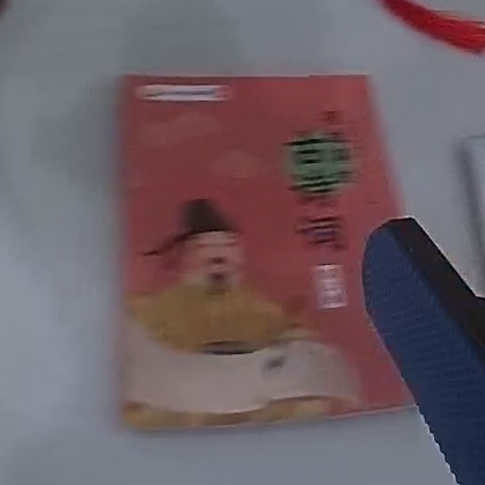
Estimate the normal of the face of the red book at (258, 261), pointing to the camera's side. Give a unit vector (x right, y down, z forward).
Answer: x=0.19, y=-0.44, z=-0.87
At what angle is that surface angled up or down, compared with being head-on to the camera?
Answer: up by 26°
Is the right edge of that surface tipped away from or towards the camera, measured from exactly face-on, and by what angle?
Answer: away by 14°
